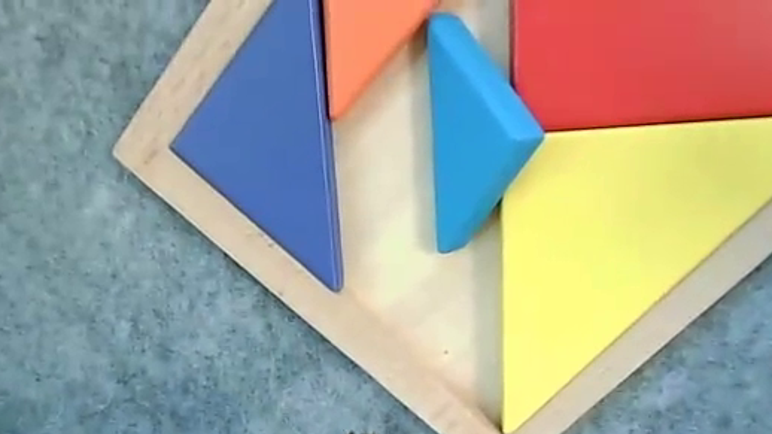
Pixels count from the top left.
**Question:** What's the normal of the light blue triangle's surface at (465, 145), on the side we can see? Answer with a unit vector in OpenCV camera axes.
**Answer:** x=-0.80, y=0.16, z=-0.58

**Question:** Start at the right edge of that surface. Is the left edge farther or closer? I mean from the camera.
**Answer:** Farther.

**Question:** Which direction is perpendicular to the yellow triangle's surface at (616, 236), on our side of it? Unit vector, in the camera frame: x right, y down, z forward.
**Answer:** x=-0.09, y=0.17, z=-0.98

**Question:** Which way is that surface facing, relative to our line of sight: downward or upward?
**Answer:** Down.

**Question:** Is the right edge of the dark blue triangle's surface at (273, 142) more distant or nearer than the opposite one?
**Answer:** Nearer.

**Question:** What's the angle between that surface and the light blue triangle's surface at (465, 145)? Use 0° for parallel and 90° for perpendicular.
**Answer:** 46°.

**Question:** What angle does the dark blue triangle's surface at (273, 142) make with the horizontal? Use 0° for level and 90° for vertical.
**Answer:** 2°.

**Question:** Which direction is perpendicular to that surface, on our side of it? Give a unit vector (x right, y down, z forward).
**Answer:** x=-0.12, y=0.15, z=-0.98

